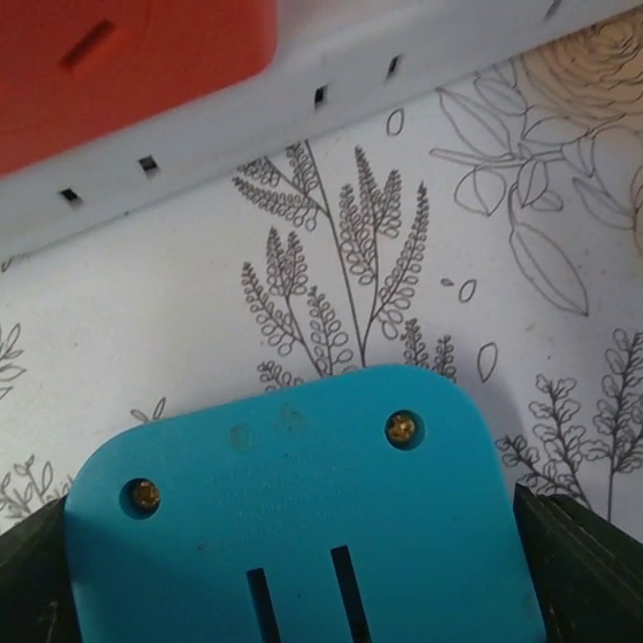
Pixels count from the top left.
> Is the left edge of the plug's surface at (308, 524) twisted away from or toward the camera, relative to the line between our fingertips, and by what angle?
2° toward
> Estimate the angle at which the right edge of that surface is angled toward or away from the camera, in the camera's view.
1° away
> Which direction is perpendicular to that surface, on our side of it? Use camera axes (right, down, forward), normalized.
x=0.03, y=-0.17, z=-0.98
